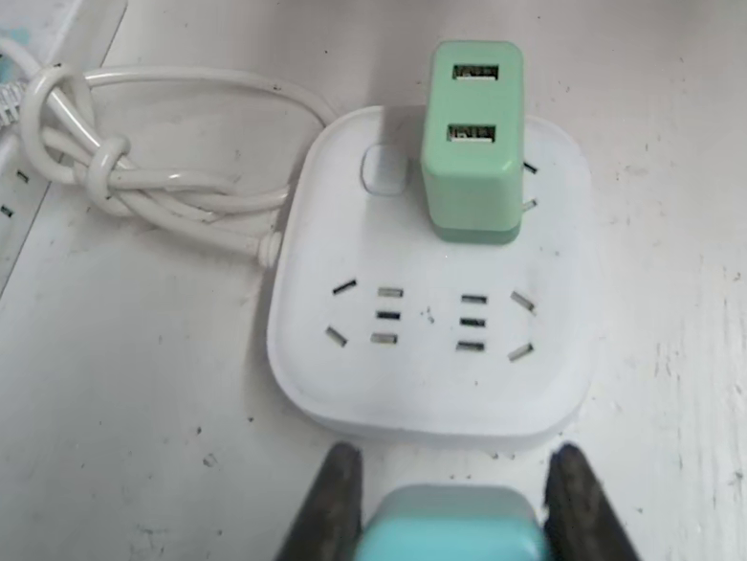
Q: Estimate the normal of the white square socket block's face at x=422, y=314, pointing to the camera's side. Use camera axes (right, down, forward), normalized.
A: x=-0.17, y=-0.32, z=-0.93
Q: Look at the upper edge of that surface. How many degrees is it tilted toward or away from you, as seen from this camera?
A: Away by 16°.
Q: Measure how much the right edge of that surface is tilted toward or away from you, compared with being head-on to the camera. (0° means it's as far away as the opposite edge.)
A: Toward by 6°.
